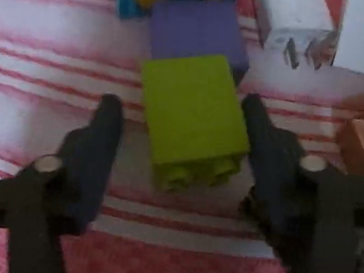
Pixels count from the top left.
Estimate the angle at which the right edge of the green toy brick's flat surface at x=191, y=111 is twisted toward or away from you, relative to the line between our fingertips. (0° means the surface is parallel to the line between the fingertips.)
2 deg away.
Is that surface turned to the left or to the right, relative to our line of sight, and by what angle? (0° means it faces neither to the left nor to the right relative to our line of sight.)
5 deg right.
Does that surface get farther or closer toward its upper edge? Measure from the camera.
Farther.
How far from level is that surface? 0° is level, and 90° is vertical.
4 deg.
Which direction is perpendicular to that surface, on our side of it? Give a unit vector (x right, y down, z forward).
[0.05, -0.32, -0.95]
